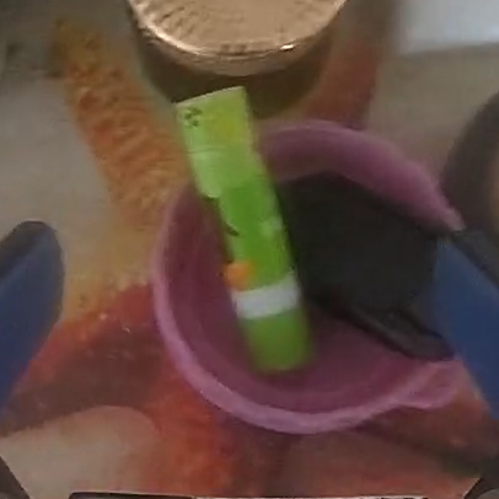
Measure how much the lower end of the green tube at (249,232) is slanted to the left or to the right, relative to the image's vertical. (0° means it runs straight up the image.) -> 16° to the right
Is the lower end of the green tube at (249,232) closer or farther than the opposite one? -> Farther
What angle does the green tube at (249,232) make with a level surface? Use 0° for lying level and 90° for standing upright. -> 32°
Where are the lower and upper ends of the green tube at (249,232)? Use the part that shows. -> (290,371) and (210,92)
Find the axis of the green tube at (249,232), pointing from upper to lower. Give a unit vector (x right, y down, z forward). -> [0.26, 0.91, 0.33]
